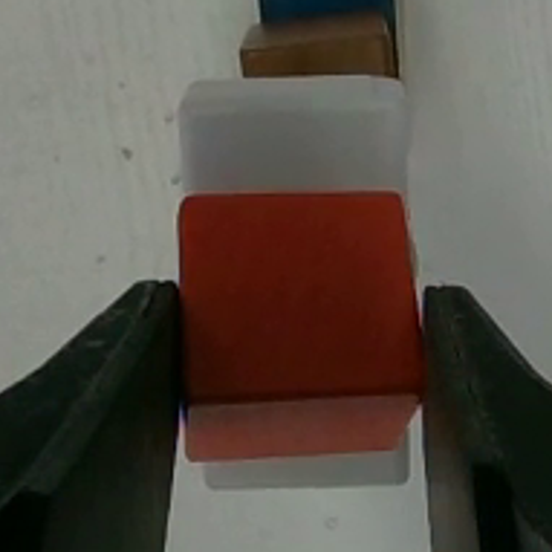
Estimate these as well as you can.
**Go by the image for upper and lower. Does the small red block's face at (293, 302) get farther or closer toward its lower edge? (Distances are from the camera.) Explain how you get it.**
Normal (right, down, forward): x=0.01, y=-0.29, z=-0.96
Result: closer

